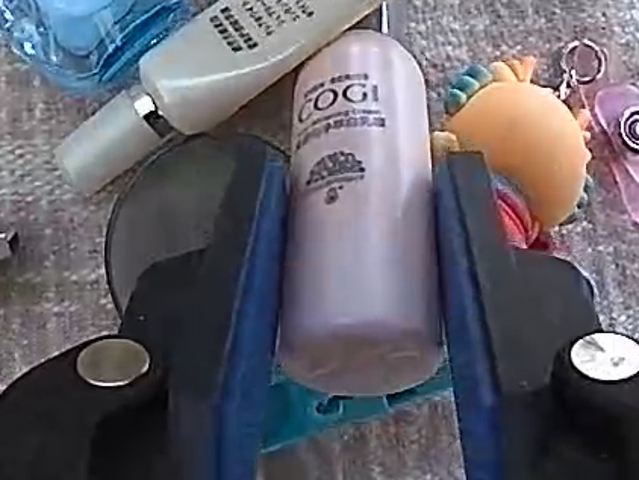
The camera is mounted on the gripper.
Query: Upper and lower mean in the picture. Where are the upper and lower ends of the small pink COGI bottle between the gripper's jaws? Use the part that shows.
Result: (362, 30) and (365, 395)
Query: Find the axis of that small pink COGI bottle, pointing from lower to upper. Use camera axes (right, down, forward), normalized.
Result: x=0.02, y=-0.86, z=0.50
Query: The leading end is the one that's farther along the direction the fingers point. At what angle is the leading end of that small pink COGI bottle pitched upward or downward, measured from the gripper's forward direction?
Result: Upward by 26°.
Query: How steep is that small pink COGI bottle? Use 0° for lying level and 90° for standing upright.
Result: 23°.
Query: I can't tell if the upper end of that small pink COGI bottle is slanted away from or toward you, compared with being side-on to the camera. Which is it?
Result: Away from me.
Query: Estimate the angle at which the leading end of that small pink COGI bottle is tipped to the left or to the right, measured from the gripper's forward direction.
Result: 0°.
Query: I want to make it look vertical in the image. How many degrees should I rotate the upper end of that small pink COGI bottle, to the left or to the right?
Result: 0°.
